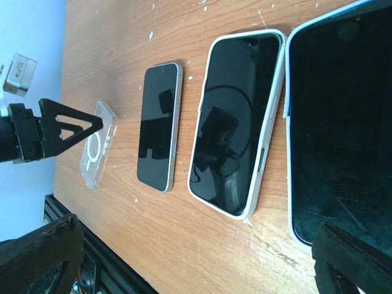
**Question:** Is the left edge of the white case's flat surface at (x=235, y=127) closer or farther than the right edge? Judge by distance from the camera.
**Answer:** farther

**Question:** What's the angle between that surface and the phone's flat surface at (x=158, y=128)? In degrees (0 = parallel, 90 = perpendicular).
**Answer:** 1 degree

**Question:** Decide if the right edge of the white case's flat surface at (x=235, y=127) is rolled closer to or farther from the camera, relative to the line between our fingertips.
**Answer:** closer

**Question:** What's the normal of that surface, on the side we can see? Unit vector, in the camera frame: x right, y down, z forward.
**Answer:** (-0.73, -0.02, -0.69)

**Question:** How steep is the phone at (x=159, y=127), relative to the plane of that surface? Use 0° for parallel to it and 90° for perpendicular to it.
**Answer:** 1 degree

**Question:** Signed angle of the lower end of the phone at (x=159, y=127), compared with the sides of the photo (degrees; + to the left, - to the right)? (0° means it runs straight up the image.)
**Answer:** 5

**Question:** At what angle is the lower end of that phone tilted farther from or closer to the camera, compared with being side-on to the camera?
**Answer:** farther by 3 degrees

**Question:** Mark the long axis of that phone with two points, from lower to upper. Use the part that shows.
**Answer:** (x=153, y=191) and (x=164, y=61)

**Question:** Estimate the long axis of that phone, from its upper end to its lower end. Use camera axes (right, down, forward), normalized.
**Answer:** (-0.10, 0.99, 0.11)

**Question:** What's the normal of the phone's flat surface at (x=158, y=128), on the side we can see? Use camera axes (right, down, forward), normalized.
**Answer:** (-0.74, 0.00, -0.68)

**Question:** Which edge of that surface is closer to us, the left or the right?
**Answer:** right

